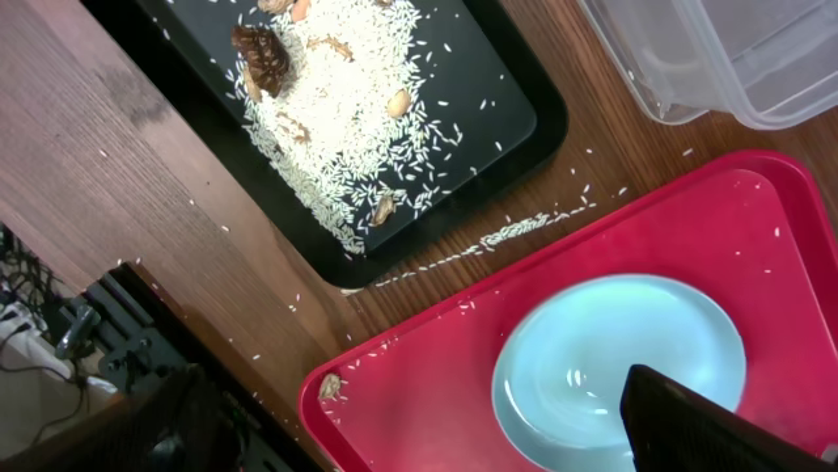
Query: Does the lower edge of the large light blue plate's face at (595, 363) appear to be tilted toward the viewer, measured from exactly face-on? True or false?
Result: false
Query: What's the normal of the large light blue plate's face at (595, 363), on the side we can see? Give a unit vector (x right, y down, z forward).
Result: [-0.02, 0.28, -0.96]
